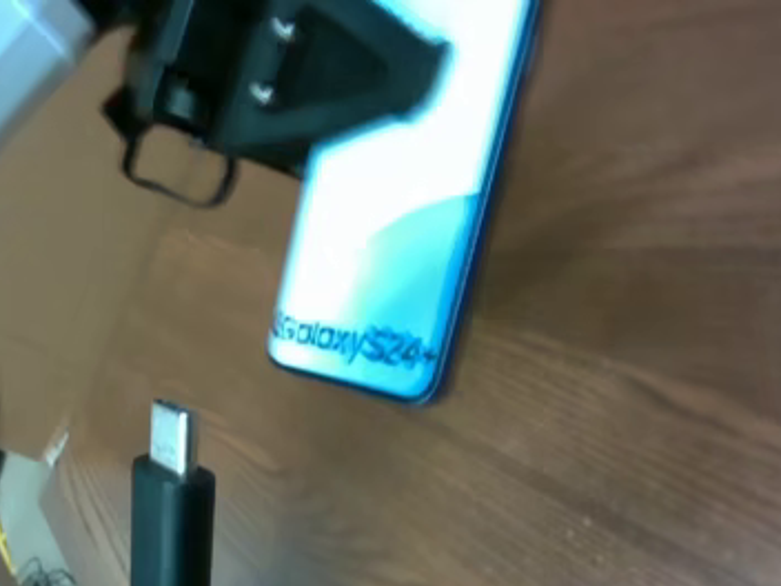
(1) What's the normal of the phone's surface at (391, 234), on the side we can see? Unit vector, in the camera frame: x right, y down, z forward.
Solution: [-0.67, -0.22, -0.71]
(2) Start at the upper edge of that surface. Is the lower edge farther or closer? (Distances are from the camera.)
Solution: Closer
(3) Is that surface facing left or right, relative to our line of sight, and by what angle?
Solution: Left by 44 degrees
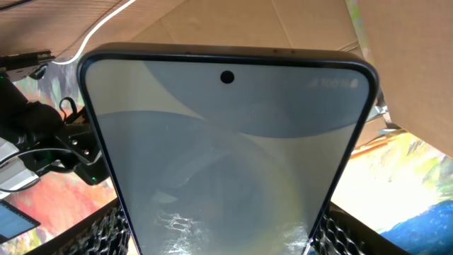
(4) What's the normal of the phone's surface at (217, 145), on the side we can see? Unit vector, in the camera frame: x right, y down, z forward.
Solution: [-0.02, 0.51, -0.86]
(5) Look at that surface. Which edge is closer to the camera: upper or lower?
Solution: Upper
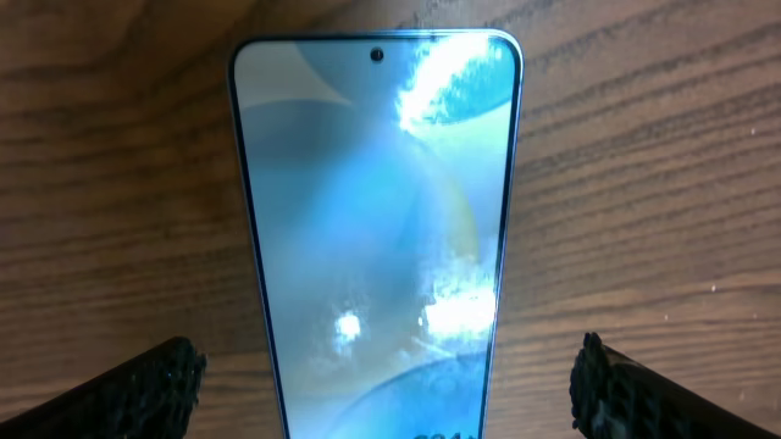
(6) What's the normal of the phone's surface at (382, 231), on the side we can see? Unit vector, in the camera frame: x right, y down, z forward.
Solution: [0.06, 0.38, -0.92]
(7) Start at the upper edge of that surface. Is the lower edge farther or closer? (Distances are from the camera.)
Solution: Farther
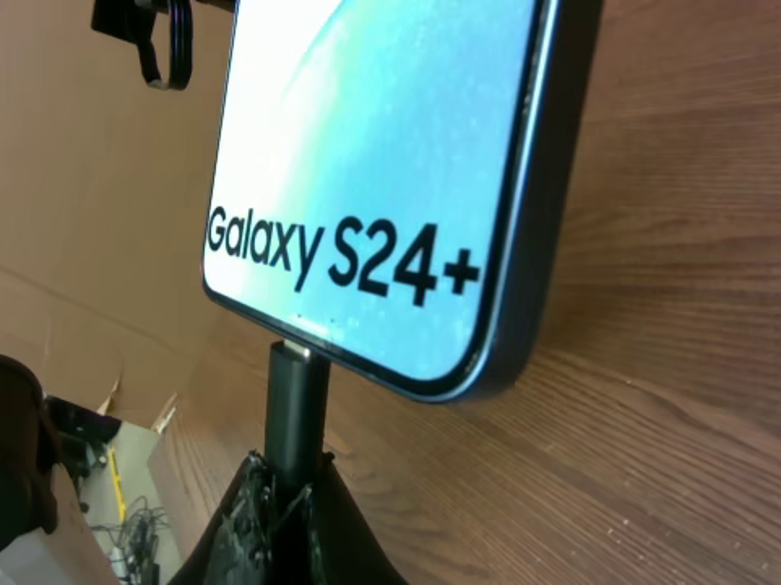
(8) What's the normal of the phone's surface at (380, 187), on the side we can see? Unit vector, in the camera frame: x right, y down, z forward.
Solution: [-0.64, -0.10, -0.76]
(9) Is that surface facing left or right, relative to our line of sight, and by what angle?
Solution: Left by 43 degrees
